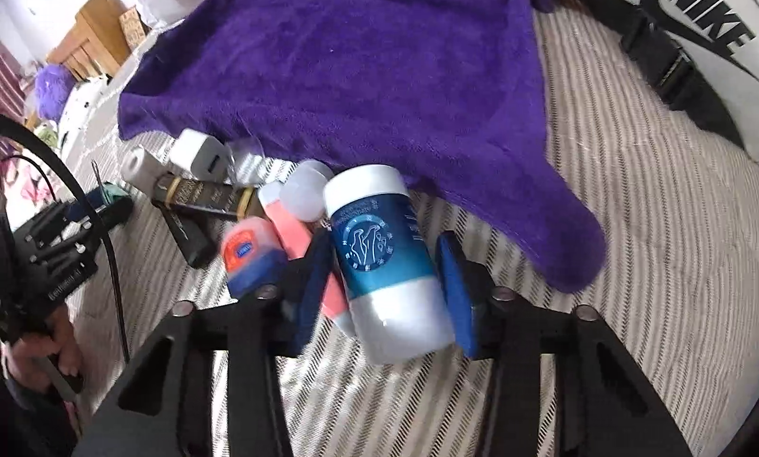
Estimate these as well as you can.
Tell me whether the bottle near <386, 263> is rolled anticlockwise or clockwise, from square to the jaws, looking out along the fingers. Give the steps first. Ends: upper <359, 166>; lower <415, 357>
Axis, lower to upper (right, down, forward): (-0.26, -0.93, 0.24)
Fingers: (0.02, -0.47, 0.88)
Result: Anticlockwise.
